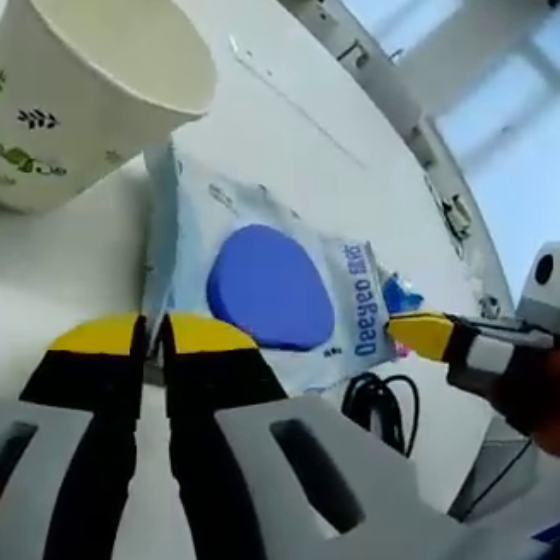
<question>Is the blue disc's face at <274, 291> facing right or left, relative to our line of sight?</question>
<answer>Right.</answer>
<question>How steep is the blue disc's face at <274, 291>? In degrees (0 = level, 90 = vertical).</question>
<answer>3°.</answer>
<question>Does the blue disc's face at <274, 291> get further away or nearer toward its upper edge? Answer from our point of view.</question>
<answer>Further away.</answer>
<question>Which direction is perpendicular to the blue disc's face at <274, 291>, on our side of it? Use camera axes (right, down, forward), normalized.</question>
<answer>(0.76, -0.32, -0.56)</answer>
